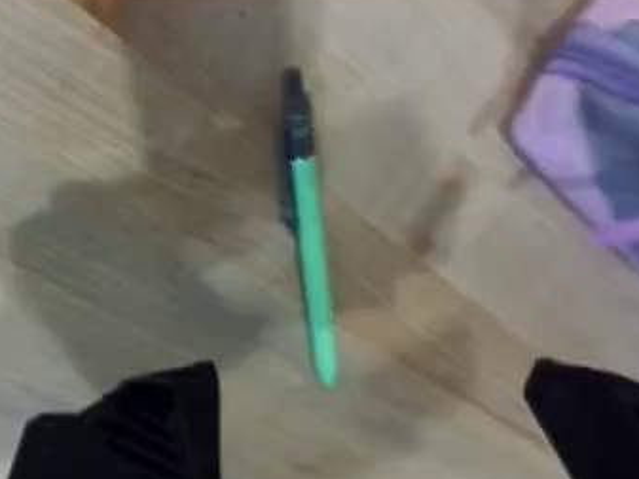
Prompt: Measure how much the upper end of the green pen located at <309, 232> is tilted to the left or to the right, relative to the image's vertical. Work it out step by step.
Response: Ends: upper <290, 68>; lower <327, 385>
Result: 7 degrees left

